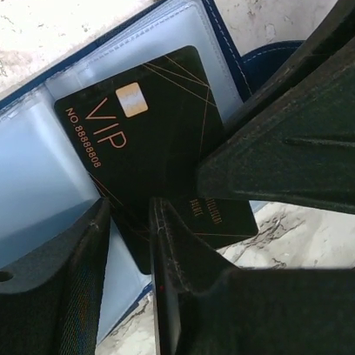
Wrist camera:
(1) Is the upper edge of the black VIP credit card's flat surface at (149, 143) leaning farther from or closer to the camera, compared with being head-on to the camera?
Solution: closer
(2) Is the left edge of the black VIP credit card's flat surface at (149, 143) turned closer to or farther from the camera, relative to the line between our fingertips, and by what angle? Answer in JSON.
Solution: {"direction": "farther", "degrees": 1}
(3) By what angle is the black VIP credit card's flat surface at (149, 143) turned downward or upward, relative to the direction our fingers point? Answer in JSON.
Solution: {"direction": "up", "degrees": 33}
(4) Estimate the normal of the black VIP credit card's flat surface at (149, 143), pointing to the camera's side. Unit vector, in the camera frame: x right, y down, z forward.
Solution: (0.08, 0.35, -0.93)
